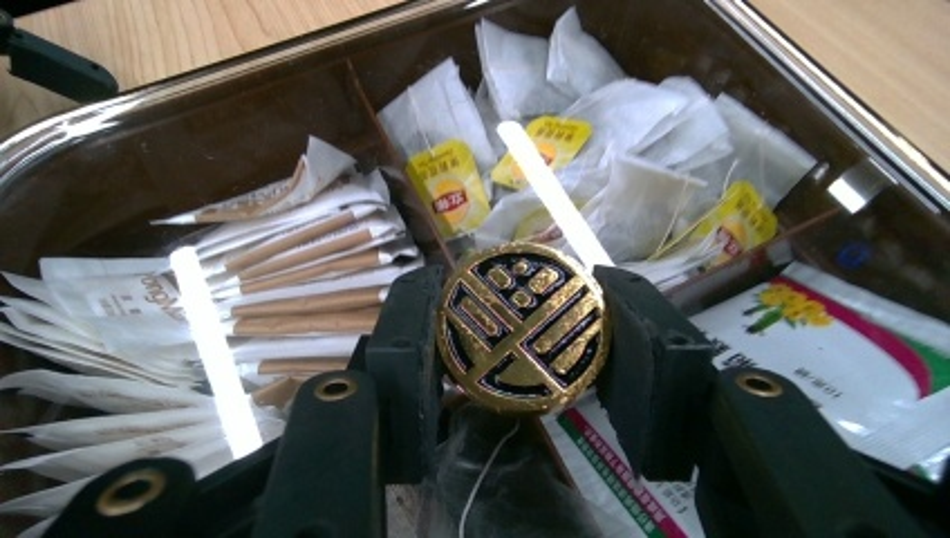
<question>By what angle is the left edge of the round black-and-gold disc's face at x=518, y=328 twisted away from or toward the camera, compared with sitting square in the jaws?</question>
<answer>away by 6 degrees</answer>
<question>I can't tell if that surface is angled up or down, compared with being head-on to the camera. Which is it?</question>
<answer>up</answer>
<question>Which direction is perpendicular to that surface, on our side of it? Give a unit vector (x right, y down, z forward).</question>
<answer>x=-0.09, y=-0.48, z=-0.87</answer>
